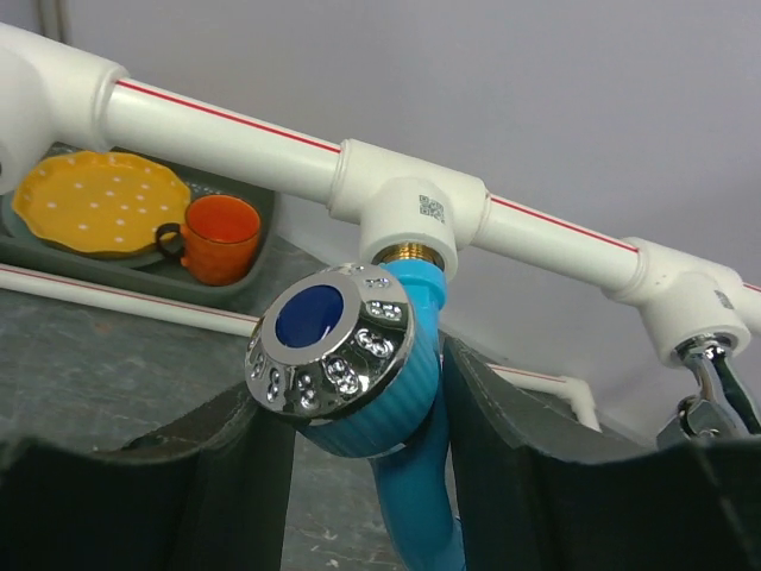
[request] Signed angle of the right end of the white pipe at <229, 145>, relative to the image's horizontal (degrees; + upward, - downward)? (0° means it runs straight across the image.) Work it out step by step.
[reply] Ends: right <334, 178>; left <106, 106>
Result: -17
